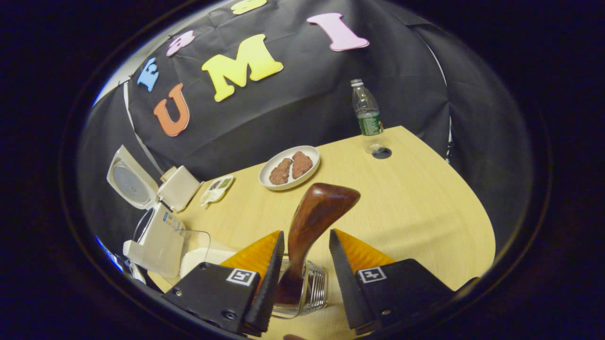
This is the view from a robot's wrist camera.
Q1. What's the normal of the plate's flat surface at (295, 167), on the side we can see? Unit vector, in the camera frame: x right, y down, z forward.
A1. [-0.42, -0.70, -0.58]

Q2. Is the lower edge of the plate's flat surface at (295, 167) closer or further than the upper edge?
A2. closer

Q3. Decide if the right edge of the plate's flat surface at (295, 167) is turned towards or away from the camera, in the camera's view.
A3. towards the camera

